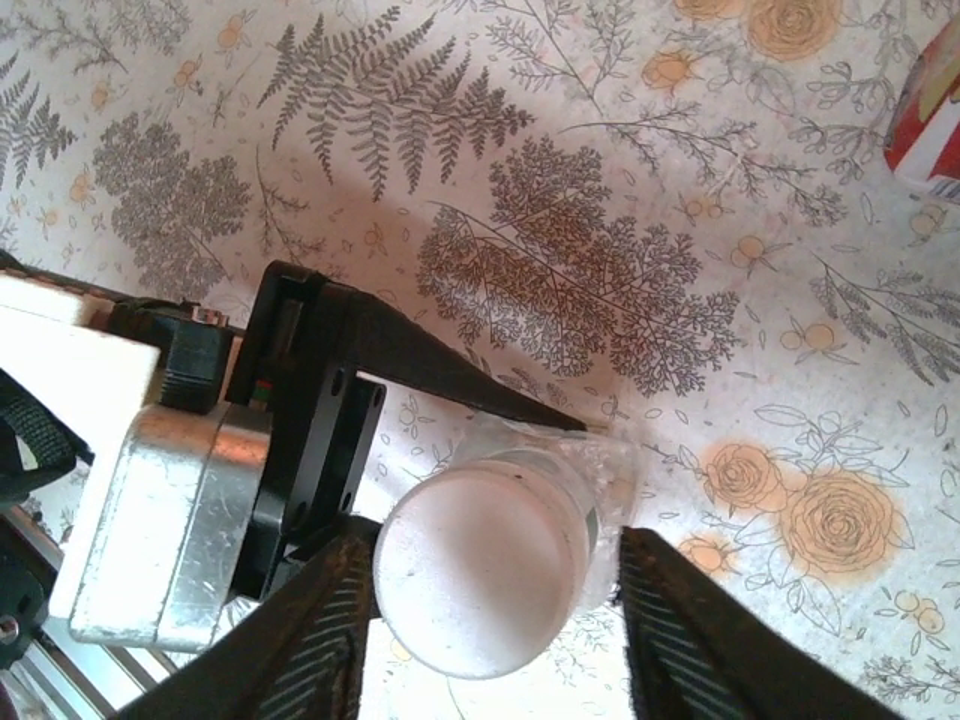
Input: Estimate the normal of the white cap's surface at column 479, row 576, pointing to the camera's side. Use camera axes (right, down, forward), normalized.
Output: [-0.21, -0.14, -0.97]
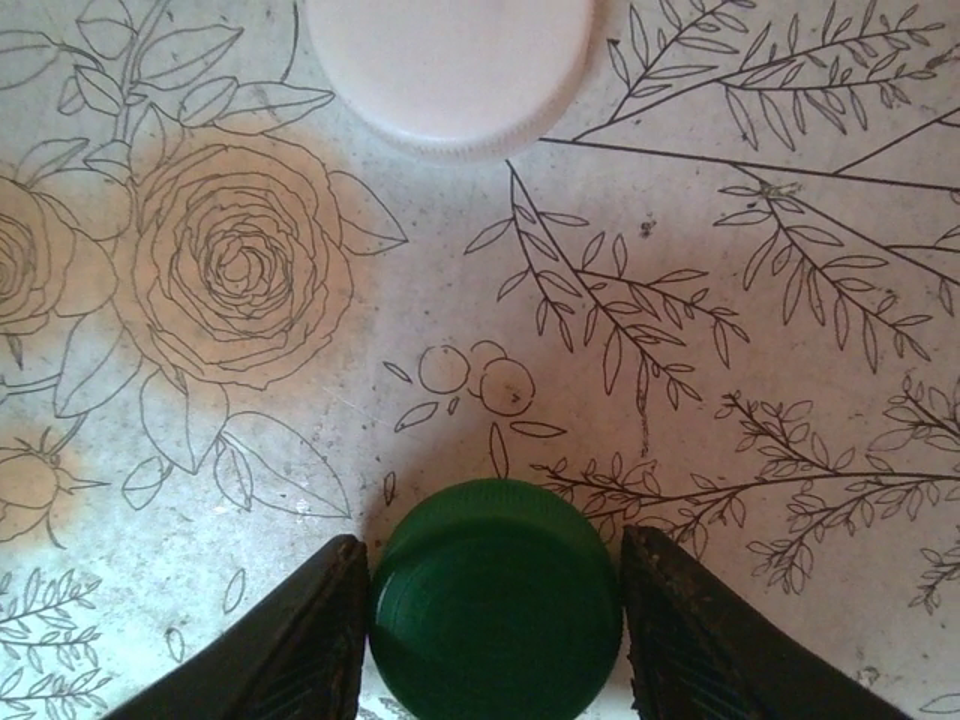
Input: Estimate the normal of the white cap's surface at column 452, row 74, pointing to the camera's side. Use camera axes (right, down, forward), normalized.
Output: [-0.06, 0.12, -0.99]
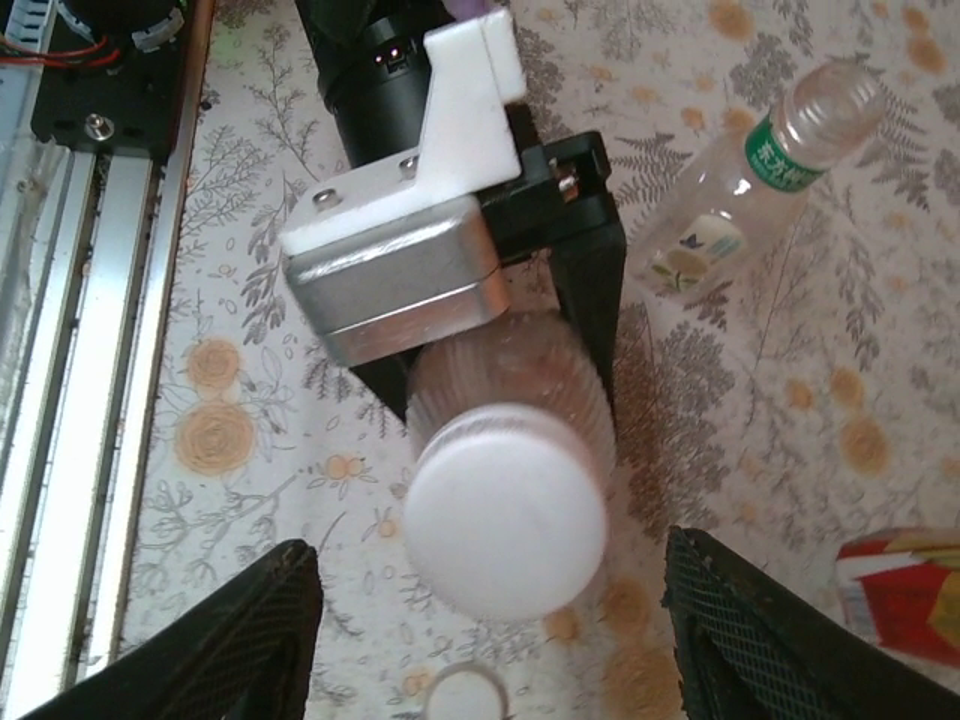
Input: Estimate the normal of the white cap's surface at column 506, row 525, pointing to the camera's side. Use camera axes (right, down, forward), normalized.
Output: [0.01, 0.29, -0.96]
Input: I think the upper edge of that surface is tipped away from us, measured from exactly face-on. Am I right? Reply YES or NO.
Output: NO
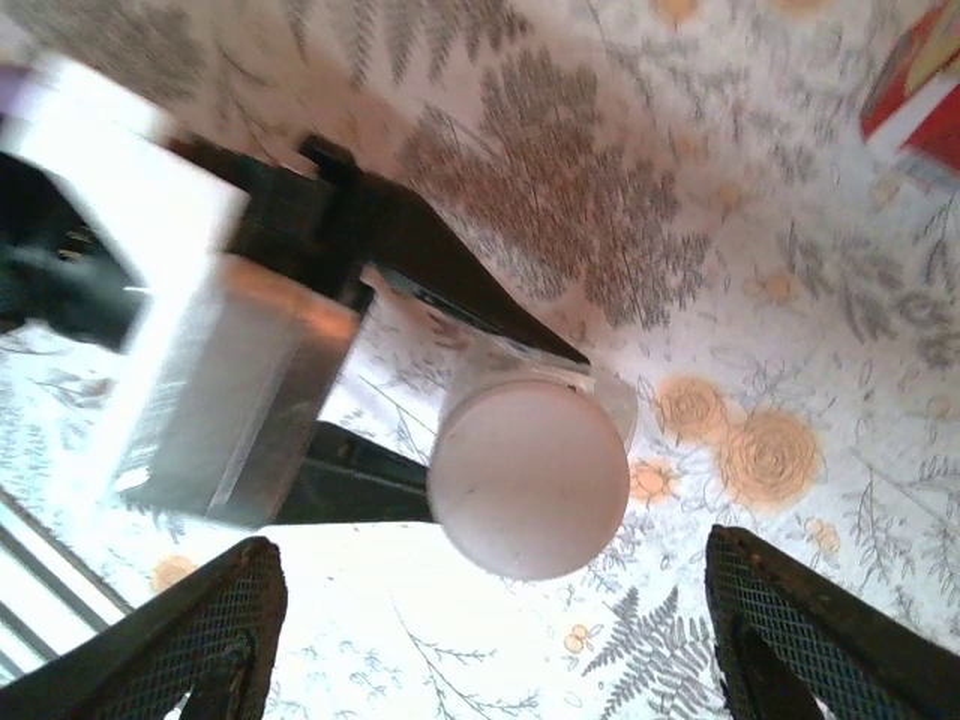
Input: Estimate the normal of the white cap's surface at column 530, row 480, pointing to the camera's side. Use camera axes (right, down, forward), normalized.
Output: [-0.04, -0.06, -1.00]
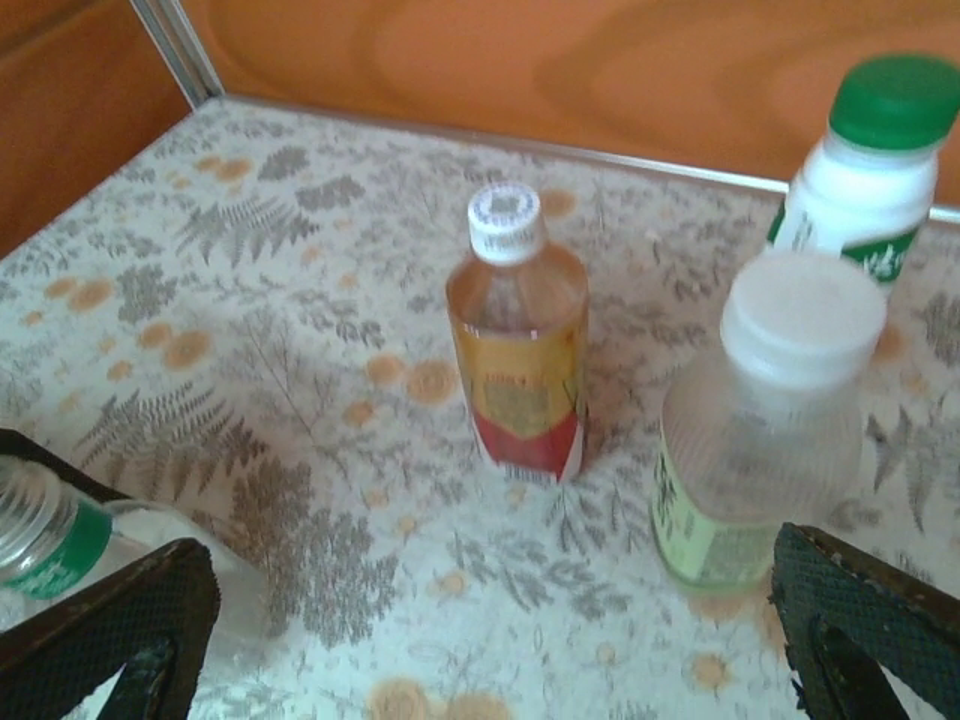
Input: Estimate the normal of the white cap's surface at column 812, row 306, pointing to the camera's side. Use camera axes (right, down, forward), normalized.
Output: [-0.14, -0.61, -0.78]
